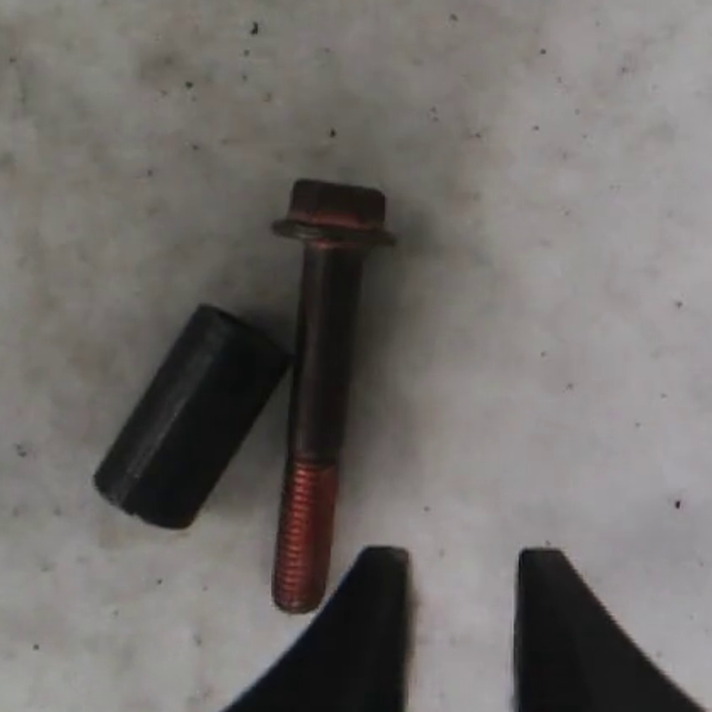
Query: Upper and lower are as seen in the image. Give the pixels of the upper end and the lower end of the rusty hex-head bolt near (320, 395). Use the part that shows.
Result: (341, 184) and (298, 613)
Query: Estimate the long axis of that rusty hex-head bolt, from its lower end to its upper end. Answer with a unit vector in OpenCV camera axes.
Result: (0.10, -0.98, -0.17)
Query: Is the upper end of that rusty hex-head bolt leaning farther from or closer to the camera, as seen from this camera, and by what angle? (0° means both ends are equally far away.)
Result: closer by 14°
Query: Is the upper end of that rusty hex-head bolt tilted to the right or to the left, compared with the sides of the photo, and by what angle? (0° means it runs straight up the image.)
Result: right by 6°
